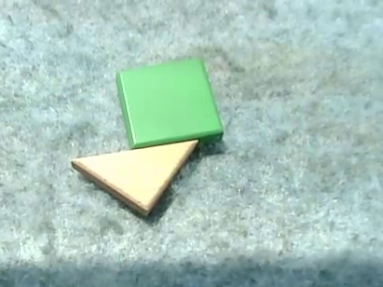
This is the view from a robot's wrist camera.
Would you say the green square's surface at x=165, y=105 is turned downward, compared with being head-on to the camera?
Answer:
nope
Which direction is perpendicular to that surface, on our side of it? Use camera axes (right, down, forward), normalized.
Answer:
[0.14, -0.46, -0.88]
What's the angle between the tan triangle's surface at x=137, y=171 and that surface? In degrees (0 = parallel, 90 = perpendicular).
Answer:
1°
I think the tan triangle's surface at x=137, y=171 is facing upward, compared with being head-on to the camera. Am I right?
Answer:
yep
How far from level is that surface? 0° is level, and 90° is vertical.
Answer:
1°
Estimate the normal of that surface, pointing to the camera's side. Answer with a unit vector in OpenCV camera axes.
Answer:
[0.16, -0.47, -0.87]
